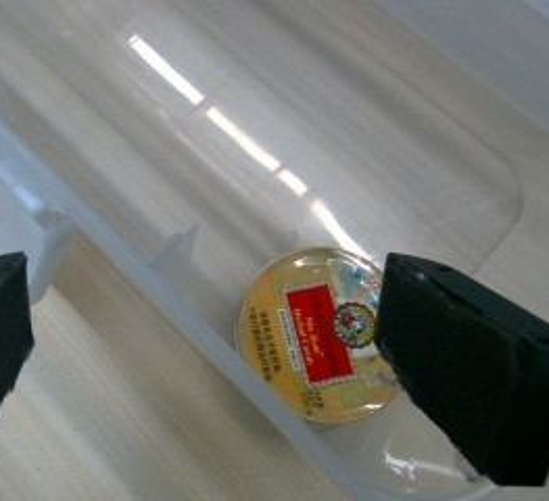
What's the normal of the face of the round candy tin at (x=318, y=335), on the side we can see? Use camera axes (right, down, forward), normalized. [0.21, -0.27, -0.94]
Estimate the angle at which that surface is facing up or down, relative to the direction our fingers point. Up by 33 degrees
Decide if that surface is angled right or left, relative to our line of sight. Right
